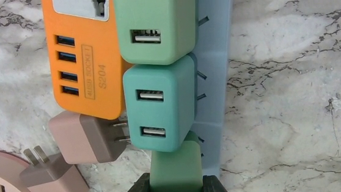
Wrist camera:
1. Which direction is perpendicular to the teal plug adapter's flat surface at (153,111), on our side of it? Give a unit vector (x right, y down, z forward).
[-0.26, 0.32, -0.91]
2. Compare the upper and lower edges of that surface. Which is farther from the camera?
the lower edge
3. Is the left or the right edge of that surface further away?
the left edge
